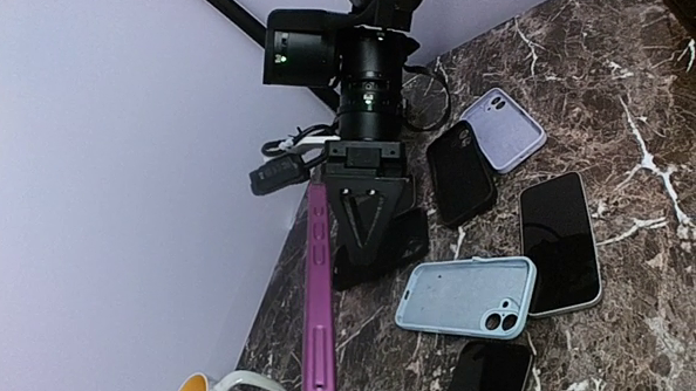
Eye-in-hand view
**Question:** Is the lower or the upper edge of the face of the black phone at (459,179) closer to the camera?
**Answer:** lower

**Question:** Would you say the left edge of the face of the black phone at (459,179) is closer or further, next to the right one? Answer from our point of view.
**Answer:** further

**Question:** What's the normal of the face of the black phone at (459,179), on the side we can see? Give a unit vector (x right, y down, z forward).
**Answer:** x=-0.70, y=-0.53, z=-0.48

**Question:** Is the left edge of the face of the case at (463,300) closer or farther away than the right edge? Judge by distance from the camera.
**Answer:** farther away

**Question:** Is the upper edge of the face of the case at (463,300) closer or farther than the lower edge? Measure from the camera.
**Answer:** farther

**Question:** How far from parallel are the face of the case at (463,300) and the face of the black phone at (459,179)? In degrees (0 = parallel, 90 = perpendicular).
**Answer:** 3°

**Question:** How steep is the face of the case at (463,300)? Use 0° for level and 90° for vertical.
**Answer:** 4°

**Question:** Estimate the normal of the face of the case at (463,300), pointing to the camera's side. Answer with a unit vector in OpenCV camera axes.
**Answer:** x=-0.73, y=-0.54, z=-0.43

